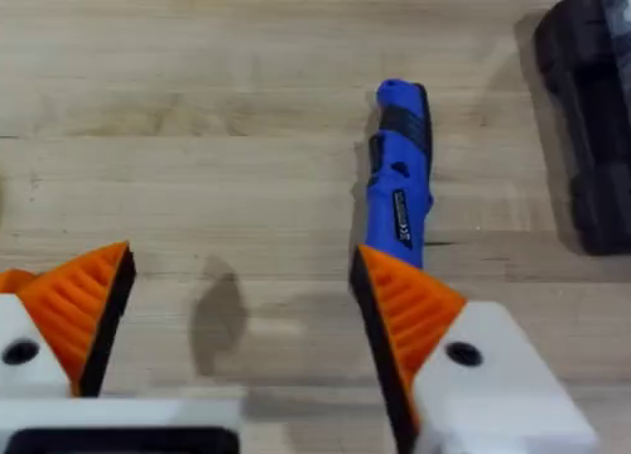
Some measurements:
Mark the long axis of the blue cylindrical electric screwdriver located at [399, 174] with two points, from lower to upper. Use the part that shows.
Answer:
[390, 265] and [410, 79]
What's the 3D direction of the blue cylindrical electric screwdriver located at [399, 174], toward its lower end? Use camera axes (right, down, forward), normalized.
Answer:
[-0.15, 0.95, -0.28]
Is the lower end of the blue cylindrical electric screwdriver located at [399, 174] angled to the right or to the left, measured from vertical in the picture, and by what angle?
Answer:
6 deg left
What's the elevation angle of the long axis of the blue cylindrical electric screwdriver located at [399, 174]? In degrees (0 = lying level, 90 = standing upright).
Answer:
3 deg
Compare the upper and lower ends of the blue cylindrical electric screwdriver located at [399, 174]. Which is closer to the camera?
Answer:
Lower
